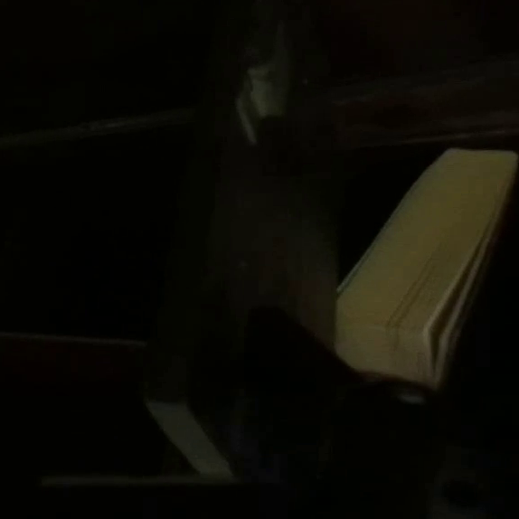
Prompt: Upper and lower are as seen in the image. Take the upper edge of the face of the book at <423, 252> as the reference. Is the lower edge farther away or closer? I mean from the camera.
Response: closer

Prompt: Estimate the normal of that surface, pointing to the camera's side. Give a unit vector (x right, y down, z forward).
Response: [-0.03, -0.58, -0.82]

